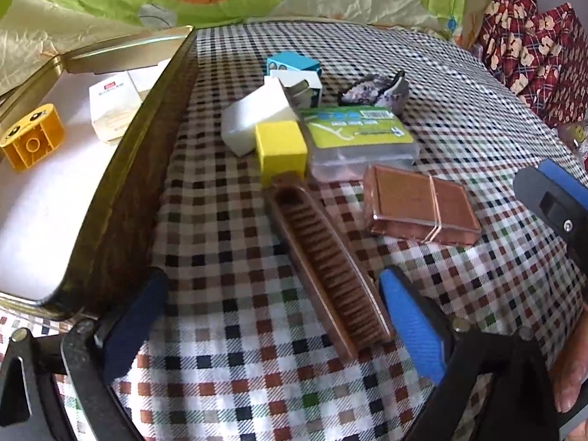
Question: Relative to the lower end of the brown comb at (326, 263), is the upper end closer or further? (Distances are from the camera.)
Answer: further

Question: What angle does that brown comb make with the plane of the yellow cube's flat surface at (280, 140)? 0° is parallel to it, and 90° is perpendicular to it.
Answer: 2 degrees

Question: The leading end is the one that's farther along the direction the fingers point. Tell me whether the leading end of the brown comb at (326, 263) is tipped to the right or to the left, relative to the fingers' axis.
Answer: left

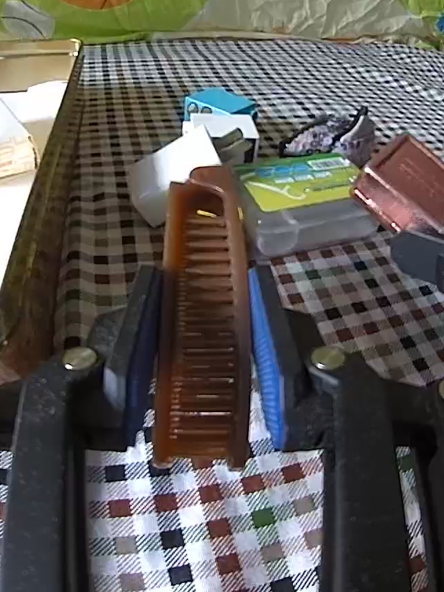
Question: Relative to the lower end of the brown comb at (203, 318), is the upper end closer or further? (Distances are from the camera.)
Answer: further

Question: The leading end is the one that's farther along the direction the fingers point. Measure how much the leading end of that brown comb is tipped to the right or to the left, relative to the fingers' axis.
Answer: right by 1 degree

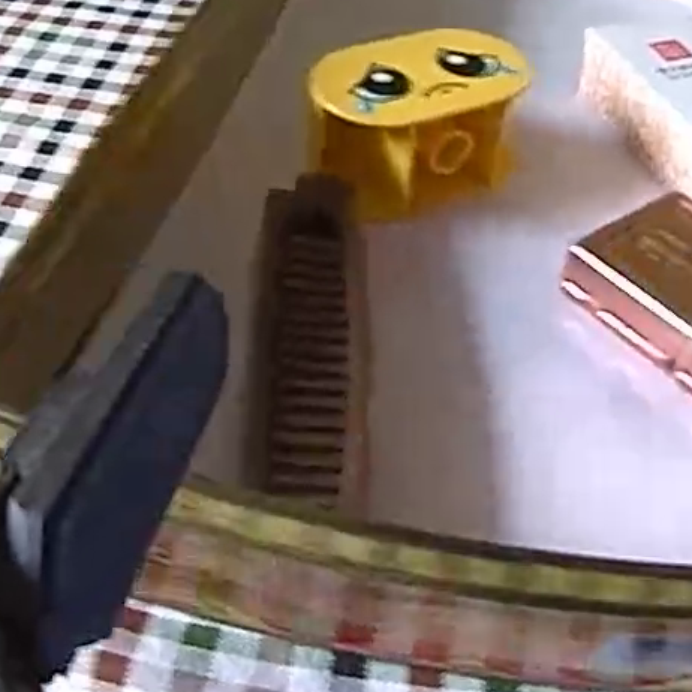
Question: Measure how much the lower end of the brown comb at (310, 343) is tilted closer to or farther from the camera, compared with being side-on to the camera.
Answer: closer by 43 degrees

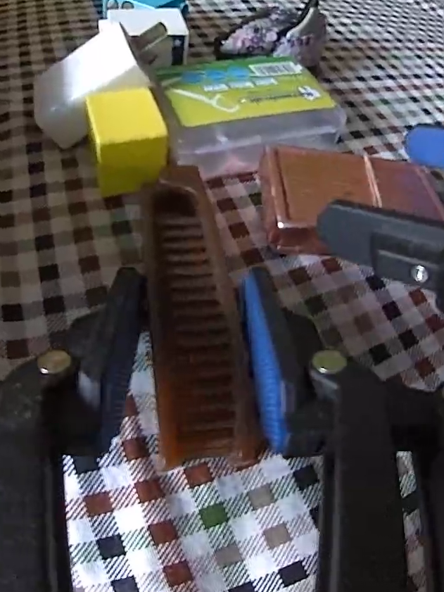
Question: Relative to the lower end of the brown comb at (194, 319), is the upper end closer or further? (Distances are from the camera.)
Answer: further

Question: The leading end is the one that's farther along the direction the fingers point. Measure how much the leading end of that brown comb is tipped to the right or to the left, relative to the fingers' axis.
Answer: left by 9 degrees

